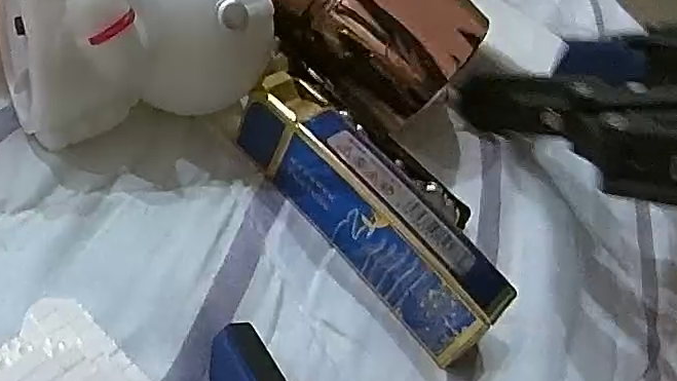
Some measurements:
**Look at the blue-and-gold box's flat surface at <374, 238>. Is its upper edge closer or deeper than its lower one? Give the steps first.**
Normal (right, down, forward): [-0.53, 0.25, -0.81]
Result: Closer

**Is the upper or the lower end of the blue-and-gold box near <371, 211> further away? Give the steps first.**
Ends: upper <251, 92>; lower <483, 336>
Axis, lower to upper (right, down, forward): [-0.69, -0.68, 0.26]
Result: The upper end

